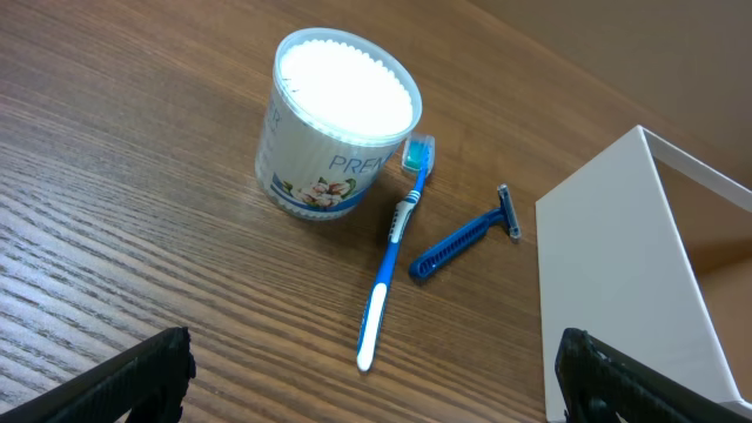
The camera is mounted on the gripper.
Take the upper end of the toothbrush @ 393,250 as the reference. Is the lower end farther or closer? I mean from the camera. closer
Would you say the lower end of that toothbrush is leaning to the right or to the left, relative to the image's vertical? left
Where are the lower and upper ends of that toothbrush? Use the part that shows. 355,369 and 428,136
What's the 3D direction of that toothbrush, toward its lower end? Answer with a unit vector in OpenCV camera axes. x=-0.28, y=0.73, z=-0.62
